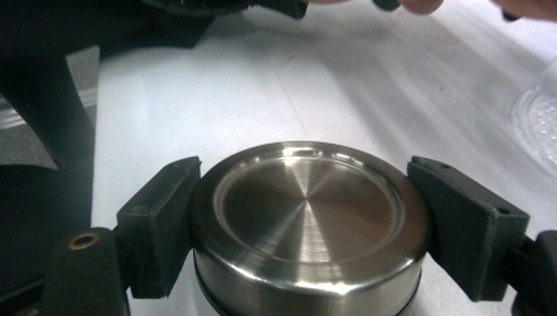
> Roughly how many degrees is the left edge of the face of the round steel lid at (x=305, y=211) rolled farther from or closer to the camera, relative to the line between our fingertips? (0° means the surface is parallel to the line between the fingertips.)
1° farther from the camera
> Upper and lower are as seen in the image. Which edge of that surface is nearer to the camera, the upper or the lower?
The lower edge
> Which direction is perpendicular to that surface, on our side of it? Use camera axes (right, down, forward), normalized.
x=0.00, y=-0.75, z=-0.66
